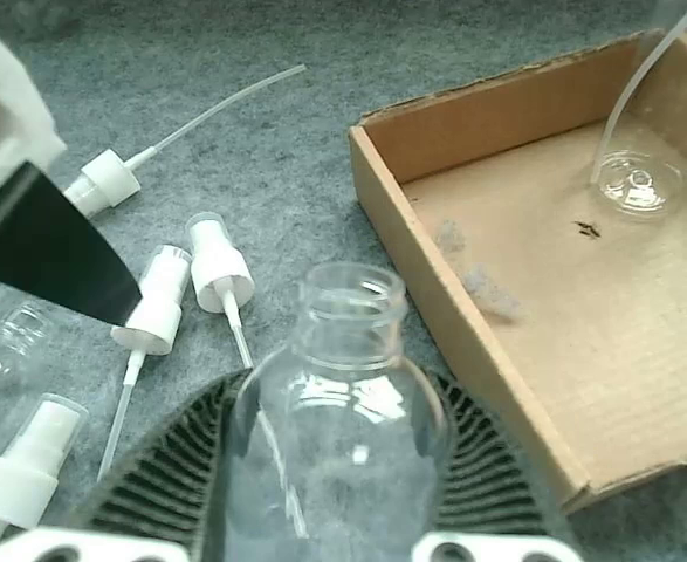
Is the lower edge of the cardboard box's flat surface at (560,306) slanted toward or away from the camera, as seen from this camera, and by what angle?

34 deg toward

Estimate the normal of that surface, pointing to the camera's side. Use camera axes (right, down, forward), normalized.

(-0.05, -0.57, -0.82)

